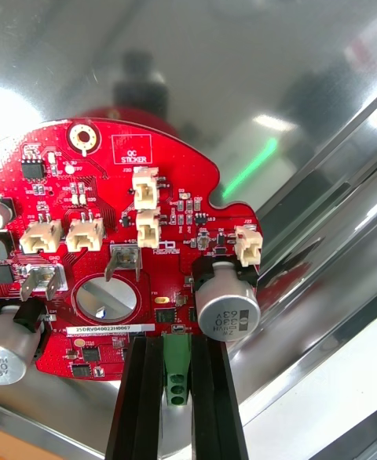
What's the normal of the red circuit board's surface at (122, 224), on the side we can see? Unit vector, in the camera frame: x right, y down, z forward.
(0.09, 0.43, -0.90)
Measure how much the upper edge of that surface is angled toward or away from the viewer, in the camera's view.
25° toward
